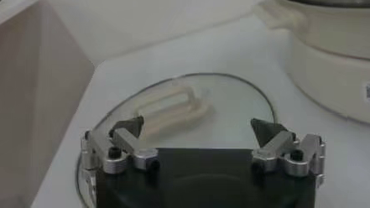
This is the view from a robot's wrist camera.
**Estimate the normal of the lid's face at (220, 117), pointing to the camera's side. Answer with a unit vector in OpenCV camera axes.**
(-0.27, -0.77, -0.58)

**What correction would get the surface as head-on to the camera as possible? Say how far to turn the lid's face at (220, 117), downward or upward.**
Turn it 48 deg down.

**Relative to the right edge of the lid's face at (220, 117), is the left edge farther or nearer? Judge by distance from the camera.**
Farther.

